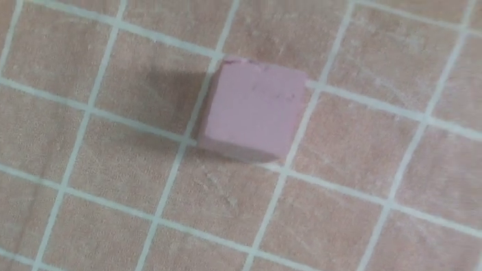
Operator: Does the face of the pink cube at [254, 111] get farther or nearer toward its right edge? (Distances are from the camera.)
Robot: farther
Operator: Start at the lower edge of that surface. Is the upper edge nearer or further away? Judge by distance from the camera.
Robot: further away
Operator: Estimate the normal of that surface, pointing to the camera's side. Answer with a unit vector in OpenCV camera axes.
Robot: x=0.16, y=-0.11, z=-0.98
